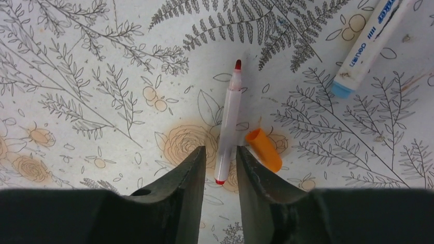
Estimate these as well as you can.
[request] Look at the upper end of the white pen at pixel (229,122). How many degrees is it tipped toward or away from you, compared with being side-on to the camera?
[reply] Toward by 26°
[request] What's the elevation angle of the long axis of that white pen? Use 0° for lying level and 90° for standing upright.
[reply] 2°
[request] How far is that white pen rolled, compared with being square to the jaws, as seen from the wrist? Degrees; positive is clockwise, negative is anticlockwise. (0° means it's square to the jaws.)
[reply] 9
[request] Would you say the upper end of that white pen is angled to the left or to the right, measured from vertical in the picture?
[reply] Right
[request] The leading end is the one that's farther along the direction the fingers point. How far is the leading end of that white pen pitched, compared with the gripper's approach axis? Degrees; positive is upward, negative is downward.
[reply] 64
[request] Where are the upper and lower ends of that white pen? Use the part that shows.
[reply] (239,59) and (219,184)
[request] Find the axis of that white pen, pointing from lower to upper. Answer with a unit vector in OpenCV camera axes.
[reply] [0.12, -0.90, -0.42]
